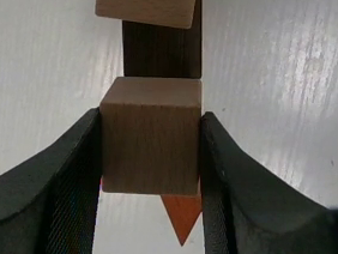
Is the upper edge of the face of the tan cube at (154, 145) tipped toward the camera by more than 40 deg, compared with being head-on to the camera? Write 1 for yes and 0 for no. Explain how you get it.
Normal (right, down, forward): (0.00, 0.31, -0.95)
Result: 0
